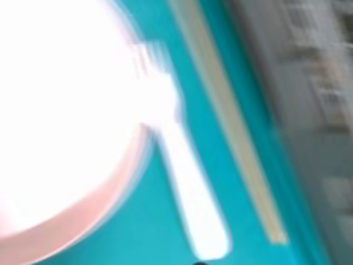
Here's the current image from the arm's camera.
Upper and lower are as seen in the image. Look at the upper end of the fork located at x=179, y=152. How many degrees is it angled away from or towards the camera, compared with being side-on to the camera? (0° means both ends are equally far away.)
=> 10 degrees towards.
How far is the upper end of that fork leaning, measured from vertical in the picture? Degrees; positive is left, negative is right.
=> 18
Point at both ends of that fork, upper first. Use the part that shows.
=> x=144, y=44 and x=214, y=260
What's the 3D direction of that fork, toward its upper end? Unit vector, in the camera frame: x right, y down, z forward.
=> [-0.30, -0.95, -0.12]
